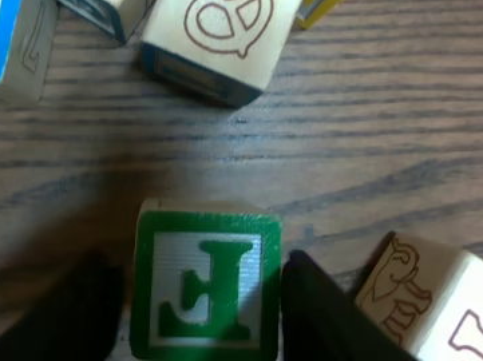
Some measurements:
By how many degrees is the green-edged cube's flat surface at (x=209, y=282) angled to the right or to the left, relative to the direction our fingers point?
1° right
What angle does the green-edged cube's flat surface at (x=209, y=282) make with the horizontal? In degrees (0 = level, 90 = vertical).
4°
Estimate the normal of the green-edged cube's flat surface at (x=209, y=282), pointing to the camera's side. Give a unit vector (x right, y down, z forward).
(0.14, 0.00, -0.99)
